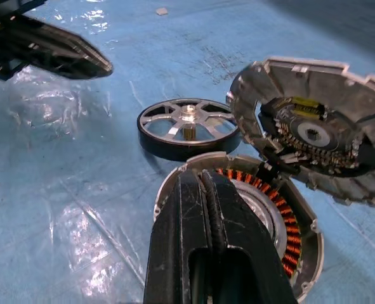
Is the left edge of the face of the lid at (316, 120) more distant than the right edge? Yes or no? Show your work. Normal (right, down, forward): [-0.62, 0.74, -0.27]
Result: yes
